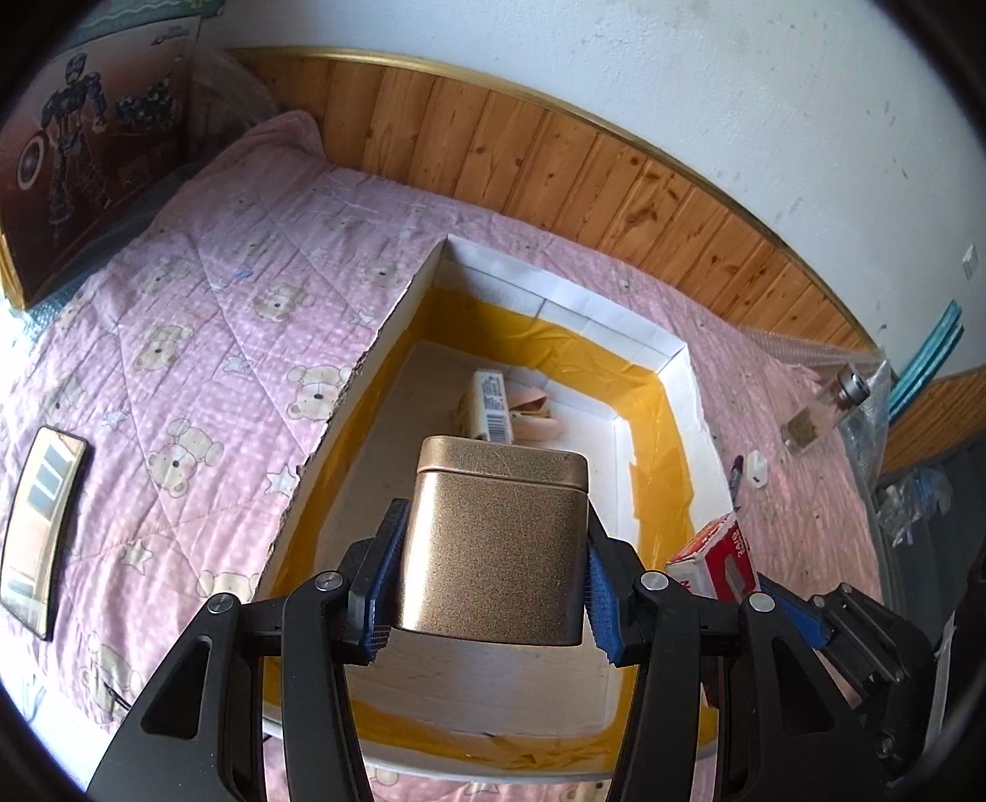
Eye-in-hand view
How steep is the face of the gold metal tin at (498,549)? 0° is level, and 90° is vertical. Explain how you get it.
Normal (right, down, forward): x=0.11, y=-0.41, z=-0.90
Up: x=0.33, y=-0.59, z=-0.74
Result: 19°

